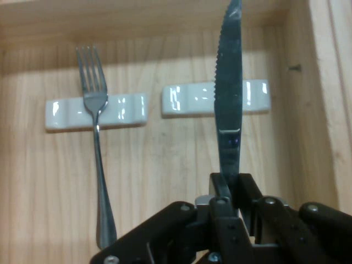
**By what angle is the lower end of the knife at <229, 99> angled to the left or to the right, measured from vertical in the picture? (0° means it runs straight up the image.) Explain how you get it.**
Ends: lower <229, 193>; upper <230, 0>
Result: 1 degree left

